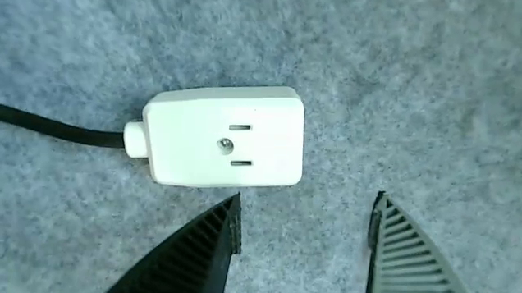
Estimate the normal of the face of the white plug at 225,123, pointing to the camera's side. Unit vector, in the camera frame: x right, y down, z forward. x=0.01, y=0.33, z=-0.94
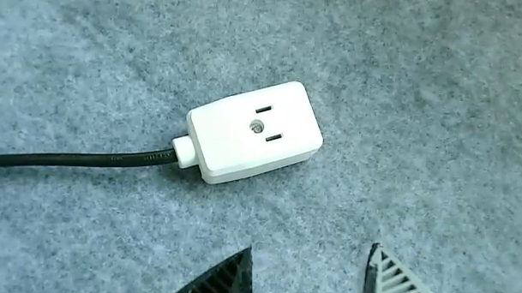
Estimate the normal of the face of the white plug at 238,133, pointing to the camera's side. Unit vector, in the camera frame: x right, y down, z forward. x=0.14, y=-0.33, z=-0.93
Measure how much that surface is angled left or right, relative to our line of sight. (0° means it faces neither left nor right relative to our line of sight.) right by 5 degrees
